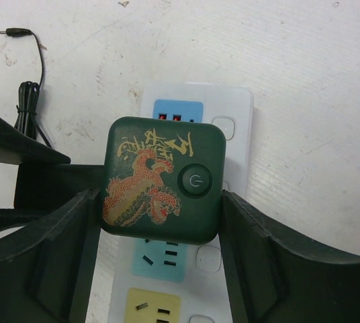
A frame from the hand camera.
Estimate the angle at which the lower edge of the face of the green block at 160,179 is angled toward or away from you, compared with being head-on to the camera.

toward me by 5 deg

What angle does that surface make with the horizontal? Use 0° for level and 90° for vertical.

12 deg

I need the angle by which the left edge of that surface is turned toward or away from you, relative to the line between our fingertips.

away from me by 4 deg

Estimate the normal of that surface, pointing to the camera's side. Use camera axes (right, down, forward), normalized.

x=-0.02, y=-0.15, z=-0.99

